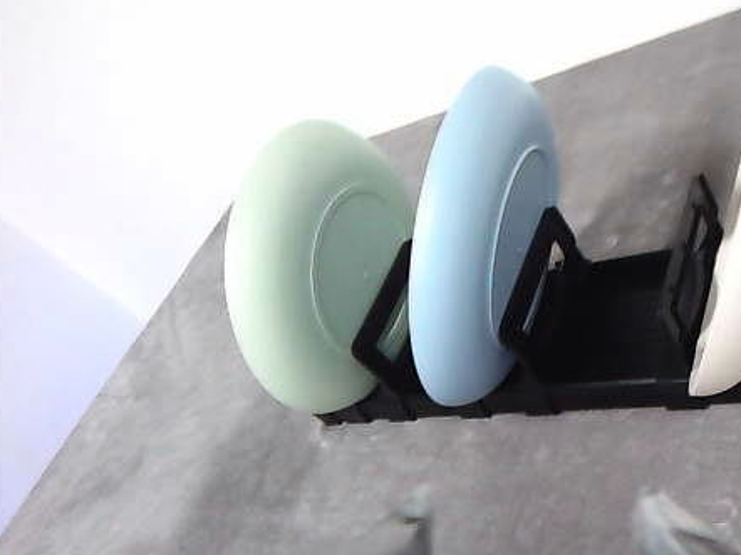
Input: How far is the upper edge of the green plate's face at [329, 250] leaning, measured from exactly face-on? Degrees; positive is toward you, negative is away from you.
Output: -2
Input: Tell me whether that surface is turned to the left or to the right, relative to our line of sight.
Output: To the right.
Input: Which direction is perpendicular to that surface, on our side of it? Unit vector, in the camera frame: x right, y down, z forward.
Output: [0.80, -0.01, -0.61]
